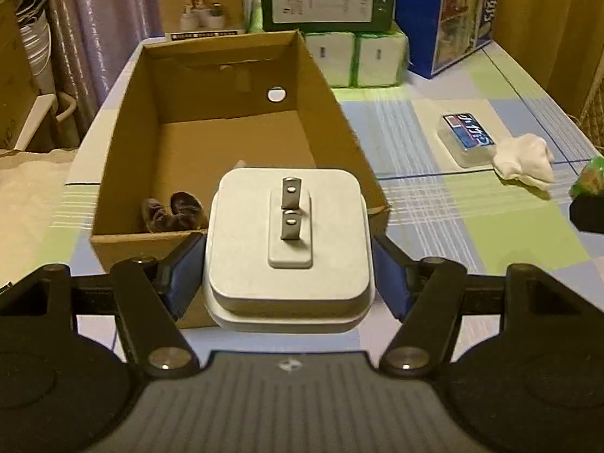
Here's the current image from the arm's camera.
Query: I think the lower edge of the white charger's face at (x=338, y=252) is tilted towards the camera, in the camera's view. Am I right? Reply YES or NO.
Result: YES
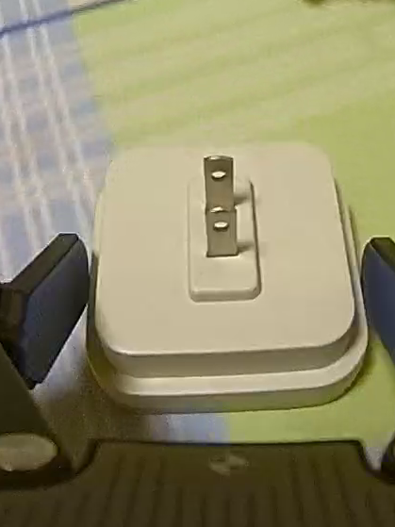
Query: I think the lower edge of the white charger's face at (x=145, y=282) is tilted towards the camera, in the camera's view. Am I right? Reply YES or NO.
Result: YES
